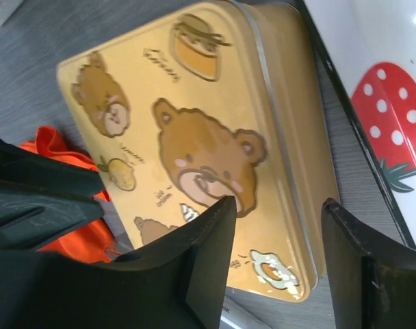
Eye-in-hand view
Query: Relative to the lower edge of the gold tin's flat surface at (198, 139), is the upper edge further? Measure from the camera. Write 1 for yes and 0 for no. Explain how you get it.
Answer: Normal (right, down, forward): (-0.65, 0.43, -0.62)
Result: 0
